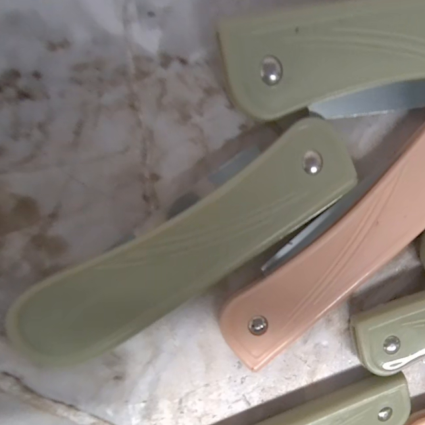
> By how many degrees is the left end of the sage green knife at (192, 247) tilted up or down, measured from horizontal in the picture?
32° down.
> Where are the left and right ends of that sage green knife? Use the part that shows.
(20, 353) and (347, 151)
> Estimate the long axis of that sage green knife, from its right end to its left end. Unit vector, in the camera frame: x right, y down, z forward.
[-0.86, 0.51, -0.05]
